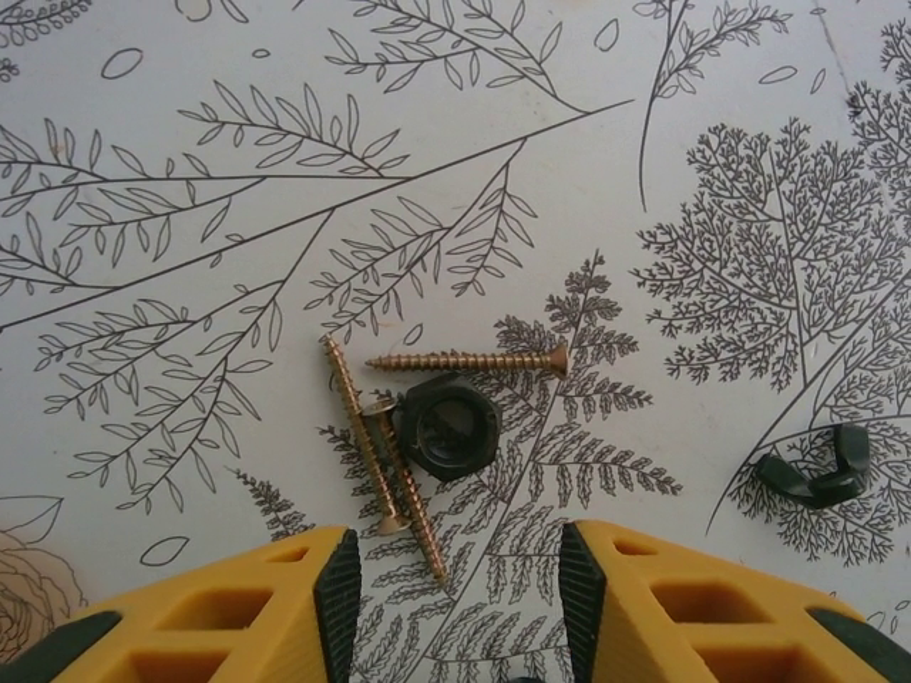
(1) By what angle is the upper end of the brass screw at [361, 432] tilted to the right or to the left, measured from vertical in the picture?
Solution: to the left by 19 degrees
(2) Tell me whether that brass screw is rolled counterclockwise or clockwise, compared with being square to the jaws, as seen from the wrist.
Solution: counterclockwise
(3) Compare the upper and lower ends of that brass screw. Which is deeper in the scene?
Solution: the lower end
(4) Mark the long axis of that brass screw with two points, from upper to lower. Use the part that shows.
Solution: [328, 336] and [396, 531]
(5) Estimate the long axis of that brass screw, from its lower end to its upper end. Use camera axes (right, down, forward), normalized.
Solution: (-0.31, -0.95, -0.08)
